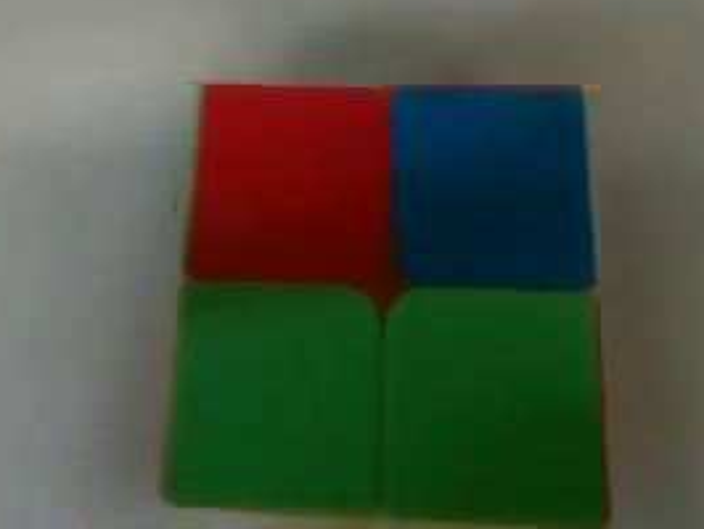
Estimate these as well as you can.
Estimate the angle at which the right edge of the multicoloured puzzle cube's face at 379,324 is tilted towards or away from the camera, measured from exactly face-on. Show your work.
Normal (right, down, forward): [-0.03, -0.17, -0.99]
Result: 0°
